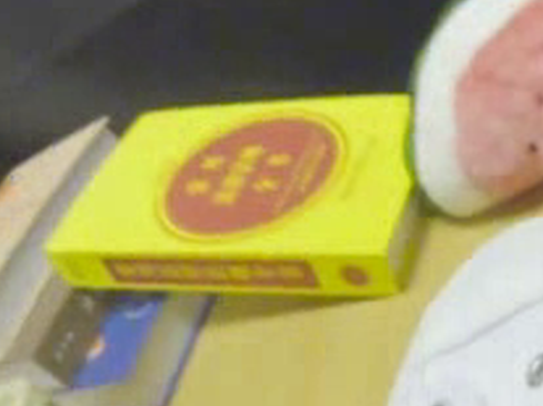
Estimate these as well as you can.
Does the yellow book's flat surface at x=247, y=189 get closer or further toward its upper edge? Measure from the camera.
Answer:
further
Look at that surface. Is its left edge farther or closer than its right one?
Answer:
farther
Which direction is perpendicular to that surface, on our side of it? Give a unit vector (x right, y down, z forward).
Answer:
x=-0.32, y=-0.67, z=-0.67
